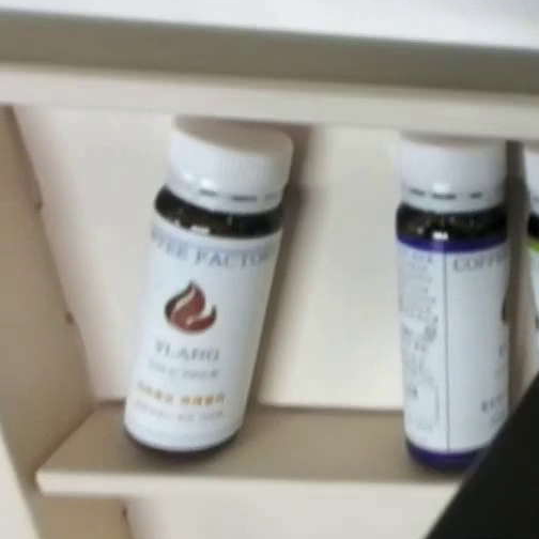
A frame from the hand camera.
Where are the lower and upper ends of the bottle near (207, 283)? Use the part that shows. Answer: (179, 453) and (234, 120)
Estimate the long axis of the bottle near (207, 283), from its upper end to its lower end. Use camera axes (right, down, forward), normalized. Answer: [-0.15, 0.90, 0.42]
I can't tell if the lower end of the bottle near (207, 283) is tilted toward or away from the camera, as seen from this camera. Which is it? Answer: Away
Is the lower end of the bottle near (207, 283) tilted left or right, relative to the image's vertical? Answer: Left
